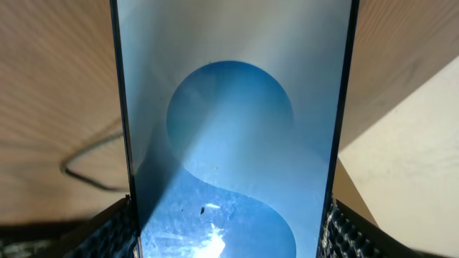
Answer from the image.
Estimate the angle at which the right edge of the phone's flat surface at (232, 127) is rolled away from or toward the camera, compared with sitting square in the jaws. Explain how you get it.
Normal (right, down, forward): x=-0.05, y=0.29, z=-0.96
Line between the fingertips: x=1.00, y=0.01, z=-0.01
Result: 2° toward.

